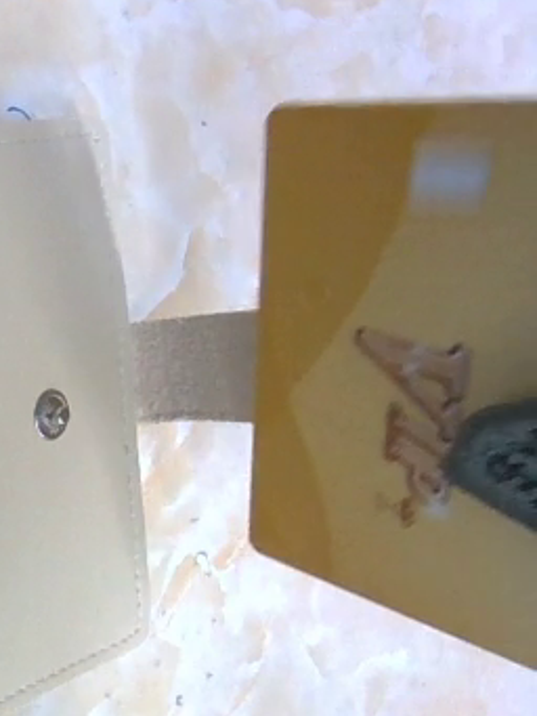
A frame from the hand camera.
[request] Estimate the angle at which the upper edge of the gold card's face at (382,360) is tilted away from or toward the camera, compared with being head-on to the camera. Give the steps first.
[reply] Normal (right, down, forward): x=-0.59, y=0.27, z=-0.76
Result: 19 deg toward the camera
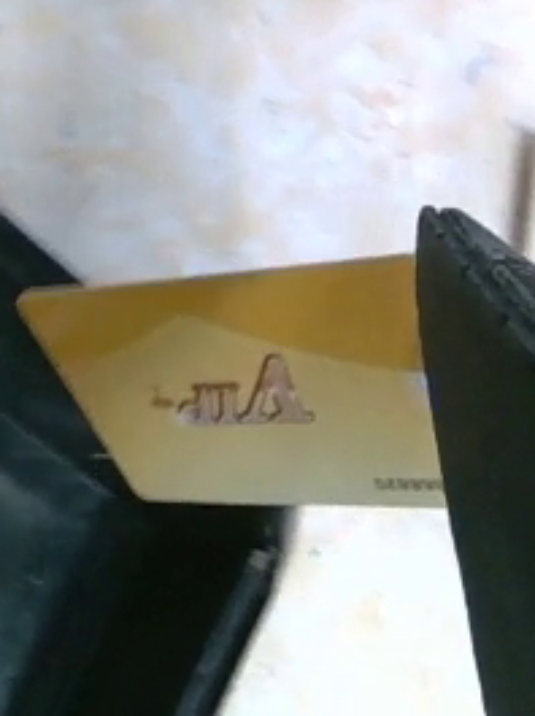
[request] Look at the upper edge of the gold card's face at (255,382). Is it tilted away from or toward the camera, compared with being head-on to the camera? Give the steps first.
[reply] Normal (right, down, forward): x=-0.40, y=0.59, z=-0.70
Result: Toward the camera
